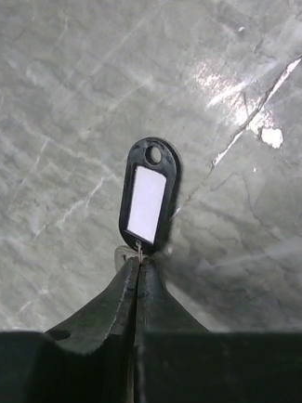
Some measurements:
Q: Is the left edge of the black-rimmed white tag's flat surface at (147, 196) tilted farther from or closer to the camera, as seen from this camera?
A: Farther.
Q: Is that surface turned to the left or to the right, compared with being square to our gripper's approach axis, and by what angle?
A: 36 deg left.
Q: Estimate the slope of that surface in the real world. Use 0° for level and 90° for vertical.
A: 2 deg.
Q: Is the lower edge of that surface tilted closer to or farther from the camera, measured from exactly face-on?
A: Farther.
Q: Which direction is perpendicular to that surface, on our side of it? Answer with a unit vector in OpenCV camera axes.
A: [-0.56, 0.31, -0.77]
